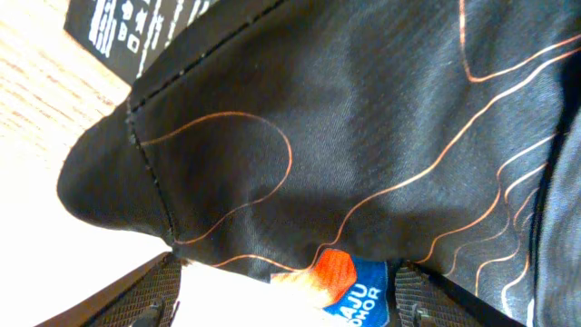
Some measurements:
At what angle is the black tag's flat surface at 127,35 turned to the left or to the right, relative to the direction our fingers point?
To the left by 2 deg

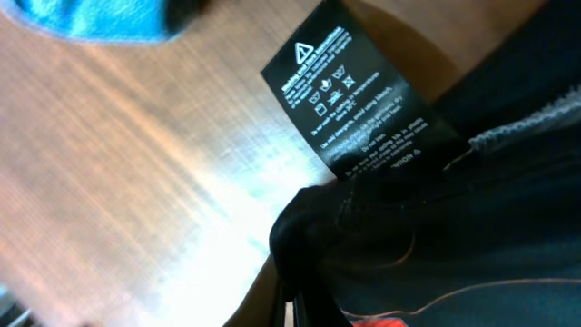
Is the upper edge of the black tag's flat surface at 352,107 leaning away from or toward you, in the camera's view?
Toward me

